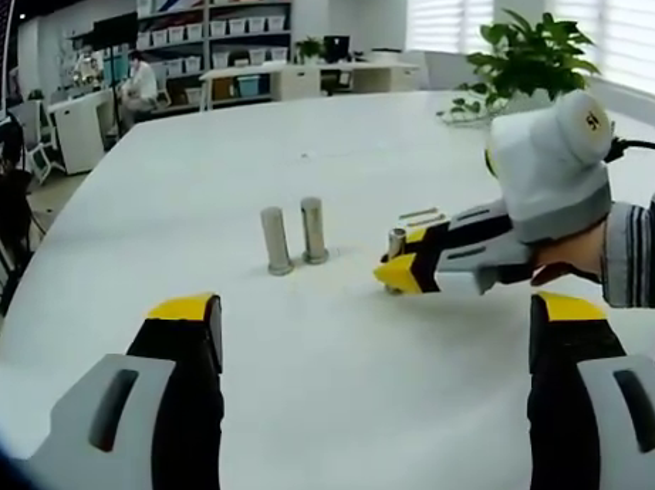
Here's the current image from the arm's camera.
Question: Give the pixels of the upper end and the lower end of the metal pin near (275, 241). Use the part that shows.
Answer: (270, 206) and (281, 275)

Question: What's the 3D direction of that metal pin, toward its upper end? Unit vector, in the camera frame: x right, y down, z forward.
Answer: [-0.05, -0.81, -0.59]

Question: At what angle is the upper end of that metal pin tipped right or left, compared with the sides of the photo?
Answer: Left by 9°

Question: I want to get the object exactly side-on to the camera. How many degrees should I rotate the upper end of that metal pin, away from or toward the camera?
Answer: Turn it away from the camera by 35°

